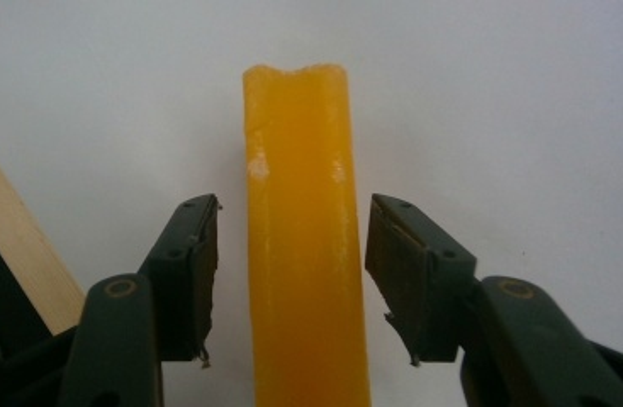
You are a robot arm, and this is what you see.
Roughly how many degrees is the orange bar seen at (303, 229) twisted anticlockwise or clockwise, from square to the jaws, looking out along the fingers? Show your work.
Ends: upper (290, 63); lower (316, 406)
Axis, lower to upper (right, down, forward): (-0.08, -1.00, 0.06)
Fingers: (-0.13, -0.30, 0.95)
Result: 4° anticlockwise

